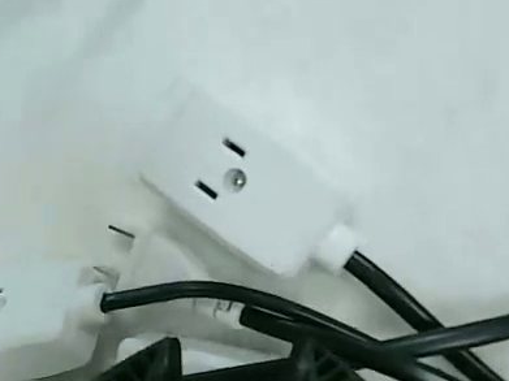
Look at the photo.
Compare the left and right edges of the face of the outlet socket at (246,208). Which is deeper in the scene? the left edge
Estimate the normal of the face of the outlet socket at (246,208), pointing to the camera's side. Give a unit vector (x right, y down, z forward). (-0.31, -0.11, -0.94)
